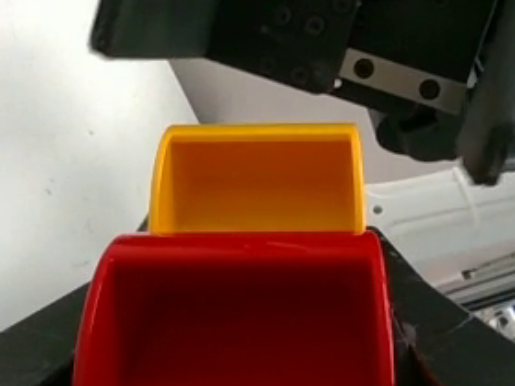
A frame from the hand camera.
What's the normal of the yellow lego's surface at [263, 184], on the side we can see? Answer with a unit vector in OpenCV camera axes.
x=-0.11, y=-0.03, z=-0.99
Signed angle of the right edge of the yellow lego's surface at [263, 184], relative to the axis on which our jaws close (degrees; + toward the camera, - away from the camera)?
2
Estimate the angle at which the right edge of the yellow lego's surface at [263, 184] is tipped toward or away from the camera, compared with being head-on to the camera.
Toward by 6 degrees
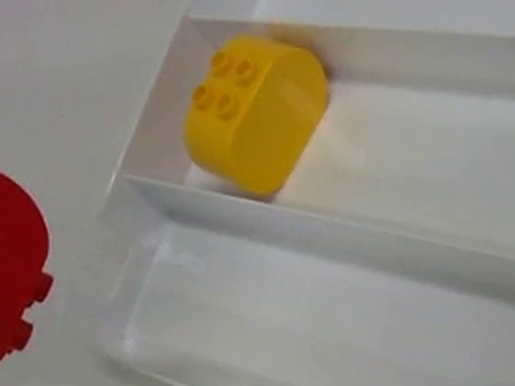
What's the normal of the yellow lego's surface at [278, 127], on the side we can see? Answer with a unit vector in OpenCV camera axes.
x=0.61, y=0.27, z=-0.74
